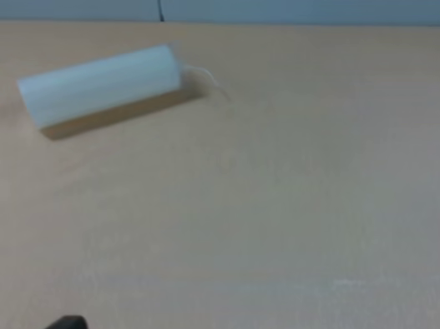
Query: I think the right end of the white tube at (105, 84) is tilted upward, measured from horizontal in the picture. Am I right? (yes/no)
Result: yes
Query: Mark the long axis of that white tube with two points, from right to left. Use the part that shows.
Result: (179, 63) and (26, 106)
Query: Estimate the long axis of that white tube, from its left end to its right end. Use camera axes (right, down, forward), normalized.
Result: x=0.91, y=-0.34, z=0.26
